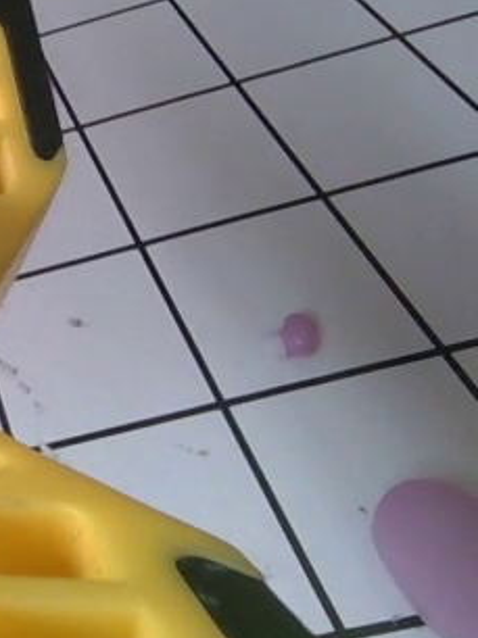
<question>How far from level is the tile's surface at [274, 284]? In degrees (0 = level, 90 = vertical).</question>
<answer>0°</answer>
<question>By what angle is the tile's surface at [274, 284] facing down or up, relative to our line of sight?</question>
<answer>up by 35°</answer>
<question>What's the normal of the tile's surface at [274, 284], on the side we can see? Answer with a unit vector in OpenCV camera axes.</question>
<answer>(0.09, -0.54, -0.84)</answer>
